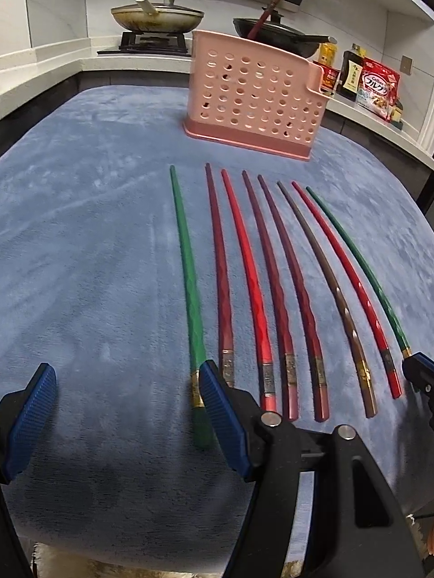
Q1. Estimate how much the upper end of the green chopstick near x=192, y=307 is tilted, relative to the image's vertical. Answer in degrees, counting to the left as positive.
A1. 5

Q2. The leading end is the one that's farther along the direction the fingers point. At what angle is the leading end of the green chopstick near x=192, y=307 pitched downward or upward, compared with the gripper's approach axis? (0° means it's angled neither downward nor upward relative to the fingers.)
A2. 41 degrees up

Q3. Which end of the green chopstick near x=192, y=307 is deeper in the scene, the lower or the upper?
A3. upper

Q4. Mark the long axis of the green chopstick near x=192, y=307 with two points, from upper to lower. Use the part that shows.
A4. x=172, y=165 and x=199, y=449

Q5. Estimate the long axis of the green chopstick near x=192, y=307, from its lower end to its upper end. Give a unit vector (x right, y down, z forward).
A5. x=-0.14, y=-0.82, z=0.55

